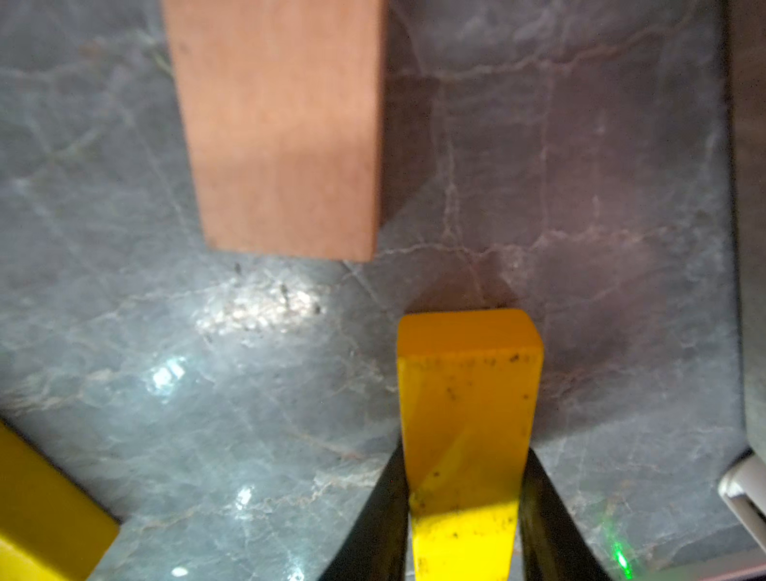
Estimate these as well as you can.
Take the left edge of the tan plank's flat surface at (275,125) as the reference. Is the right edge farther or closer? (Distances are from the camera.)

closer

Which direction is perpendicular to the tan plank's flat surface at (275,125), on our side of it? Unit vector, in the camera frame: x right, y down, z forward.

[-0.07, 0.44, -0.90]

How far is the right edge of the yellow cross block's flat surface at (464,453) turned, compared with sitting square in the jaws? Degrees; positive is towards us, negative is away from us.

-6

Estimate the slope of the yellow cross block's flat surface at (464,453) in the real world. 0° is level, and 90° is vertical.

2°

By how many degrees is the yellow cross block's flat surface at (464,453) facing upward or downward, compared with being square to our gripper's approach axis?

2° up

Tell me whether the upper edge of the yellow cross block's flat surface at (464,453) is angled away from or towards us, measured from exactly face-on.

towards

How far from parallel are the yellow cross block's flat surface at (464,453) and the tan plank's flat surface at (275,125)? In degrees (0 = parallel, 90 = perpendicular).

2°

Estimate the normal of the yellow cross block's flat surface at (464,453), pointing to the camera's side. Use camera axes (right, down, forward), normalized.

[-0.10, 0.43, -0.90]

